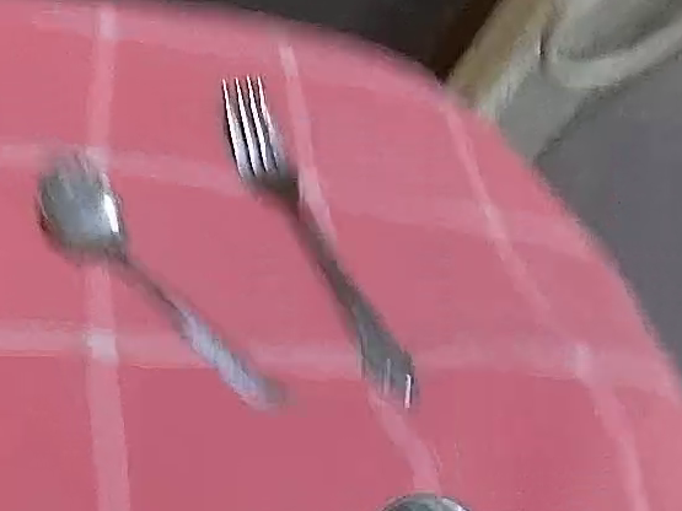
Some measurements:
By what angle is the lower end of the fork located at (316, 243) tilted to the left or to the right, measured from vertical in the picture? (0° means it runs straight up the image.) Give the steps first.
Ends: lower (411, 406); upper (219, 84)
Result: right by 31 degrees
